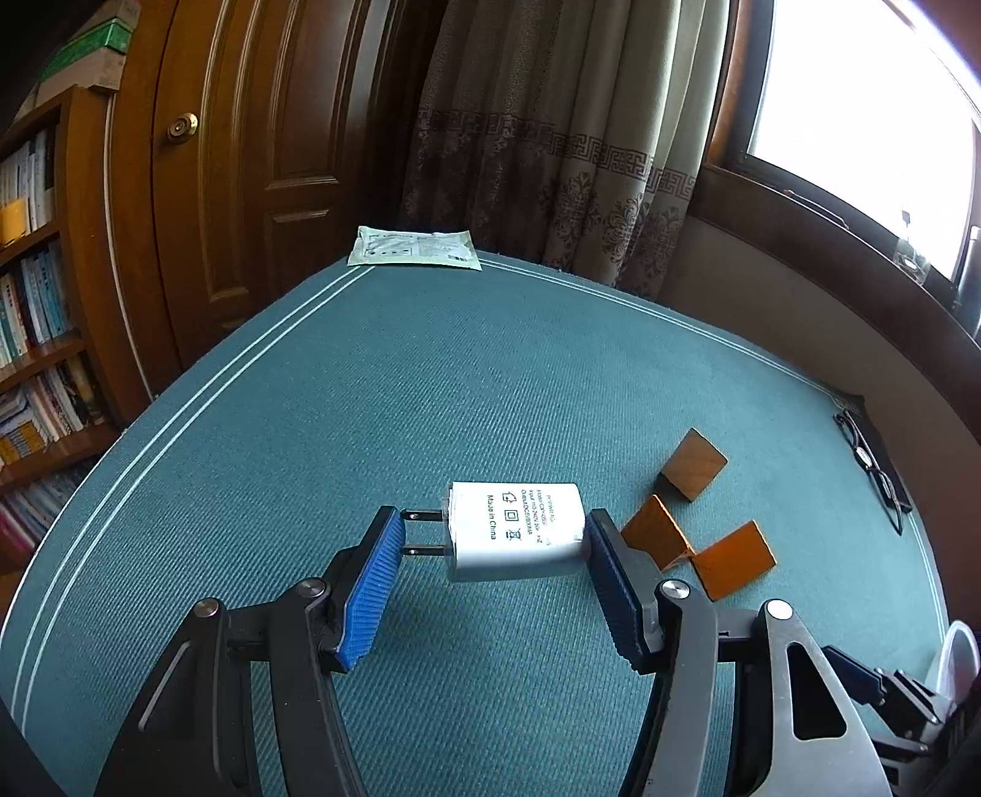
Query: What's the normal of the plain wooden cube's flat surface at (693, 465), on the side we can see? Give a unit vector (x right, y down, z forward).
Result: x=-0.79, y=0.29, z=-0.55
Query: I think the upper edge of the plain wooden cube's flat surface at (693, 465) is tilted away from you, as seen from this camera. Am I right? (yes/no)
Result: No
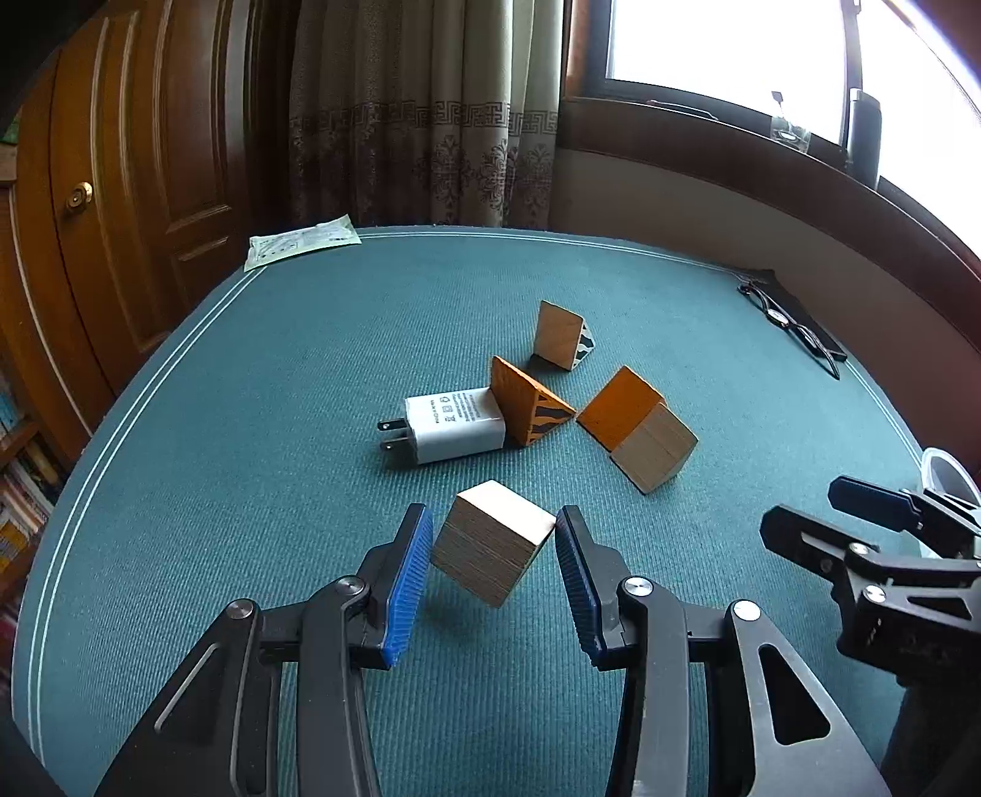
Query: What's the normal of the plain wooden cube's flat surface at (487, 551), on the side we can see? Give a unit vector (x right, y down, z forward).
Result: x=-0.45, y=0.10, z=-0.89
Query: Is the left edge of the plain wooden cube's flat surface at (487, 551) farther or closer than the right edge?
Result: Farther
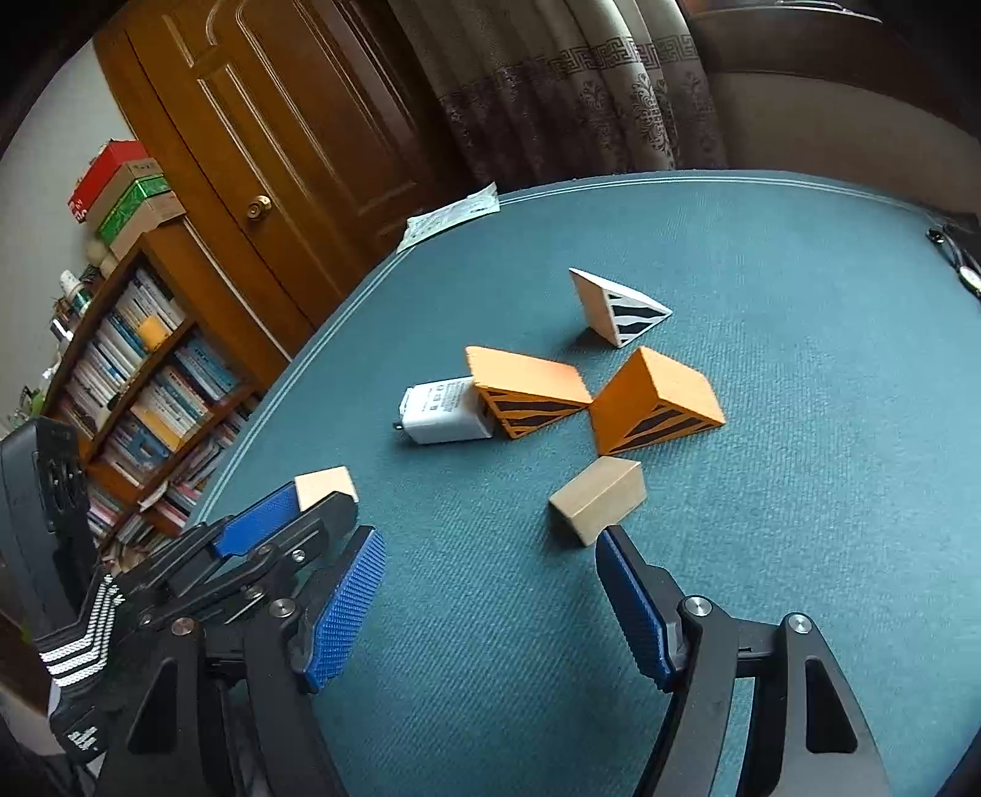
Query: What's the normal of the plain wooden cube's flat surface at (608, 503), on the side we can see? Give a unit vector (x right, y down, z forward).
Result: x=0.33, y=0.30, z=-0.90
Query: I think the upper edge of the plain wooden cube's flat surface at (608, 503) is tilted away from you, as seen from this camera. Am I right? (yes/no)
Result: No
